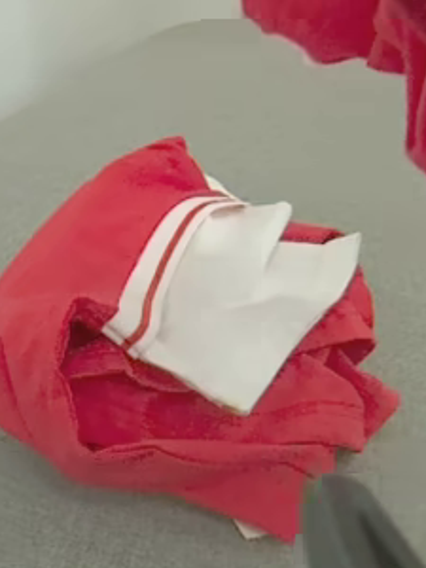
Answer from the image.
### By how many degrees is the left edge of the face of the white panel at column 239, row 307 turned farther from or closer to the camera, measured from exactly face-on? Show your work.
Normal (right, down, forward): (-0.05, -0.79, -0.62)
Result: Farther from the camera by 2°.

